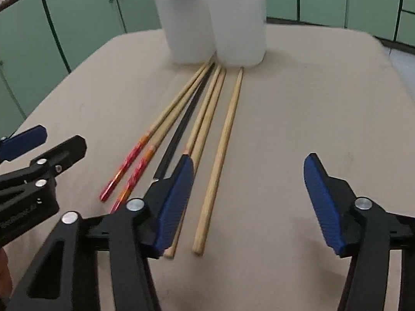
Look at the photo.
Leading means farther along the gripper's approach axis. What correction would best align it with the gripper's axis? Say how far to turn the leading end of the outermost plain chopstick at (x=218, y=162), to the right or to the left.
turn it left by 7°
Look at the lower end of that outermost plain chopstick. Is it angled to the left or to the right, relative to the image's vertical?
left
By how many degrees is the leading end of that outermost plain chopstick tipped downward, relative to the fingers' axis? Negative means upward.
-22
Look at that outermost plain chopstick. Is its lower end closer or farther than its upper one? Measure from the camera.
closer
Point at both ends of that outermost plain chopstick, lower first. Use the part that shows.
(x=196, y=254) and (x=243, y=68)
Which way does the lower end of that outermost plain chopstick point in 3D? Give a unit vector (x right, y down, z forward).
(-0.23, 0.77, -0.59)
